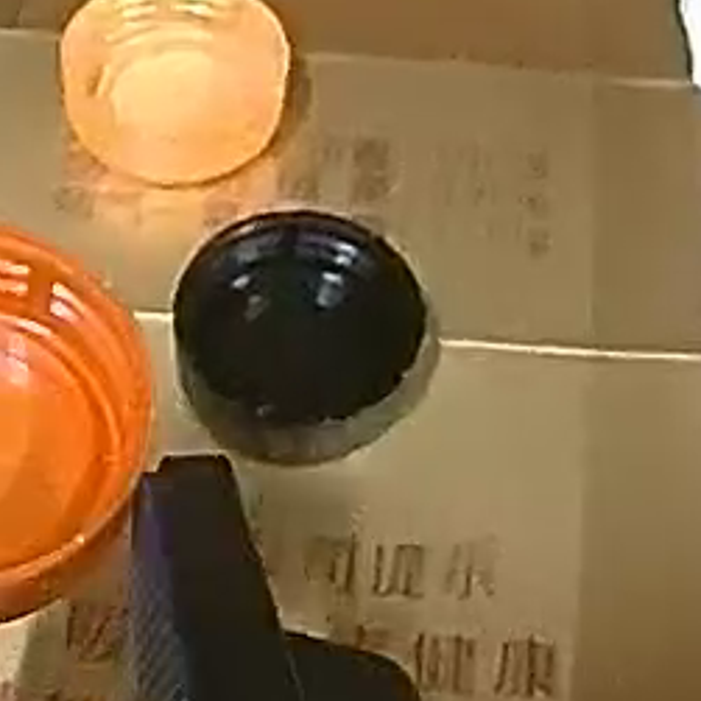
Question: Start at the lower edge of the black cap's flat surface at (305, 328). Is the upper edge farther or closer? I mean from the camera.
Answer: farther

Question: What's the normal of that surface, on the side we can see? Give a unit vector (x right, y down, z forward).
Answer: [0.01, -0.45, -0.89]

